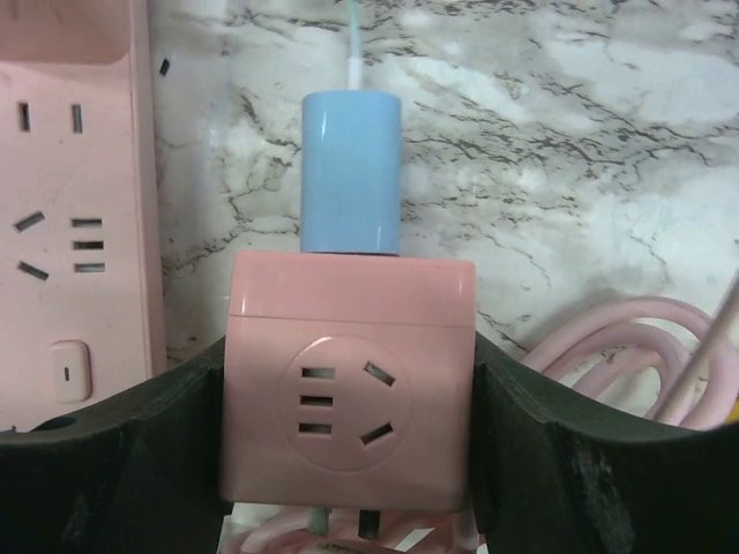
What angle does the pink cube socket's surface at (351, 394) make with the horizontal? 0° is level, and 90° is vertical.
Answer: 14°
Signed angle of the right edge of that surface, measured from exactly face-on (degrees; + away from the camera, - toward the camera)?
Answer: -3
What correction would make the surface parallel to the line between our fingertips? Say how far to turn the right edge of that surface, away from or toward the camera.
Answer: 0°
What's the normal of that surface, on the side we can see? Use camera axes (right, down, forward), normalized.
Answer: [-0.02, -0.11, -0.99]
